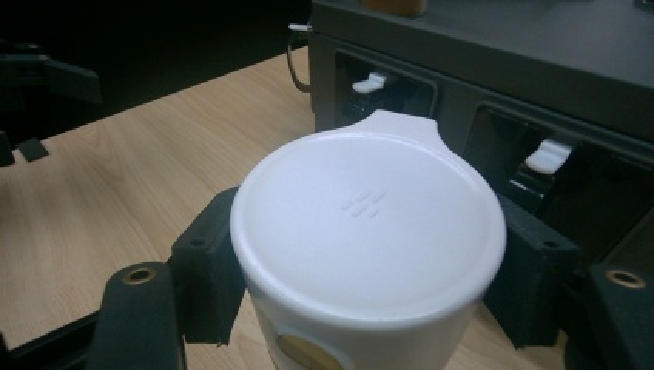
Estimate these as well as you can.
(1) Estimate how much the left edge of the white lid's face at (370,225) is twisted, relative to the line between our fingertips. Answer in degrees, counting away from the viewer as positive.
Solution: 0
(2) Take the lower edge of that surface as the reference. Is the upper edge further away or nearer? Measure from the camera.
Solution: Further away.
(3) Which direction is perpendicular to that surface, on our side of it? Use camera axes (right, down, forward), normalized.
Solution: (0.00, -0.70, -0.72)
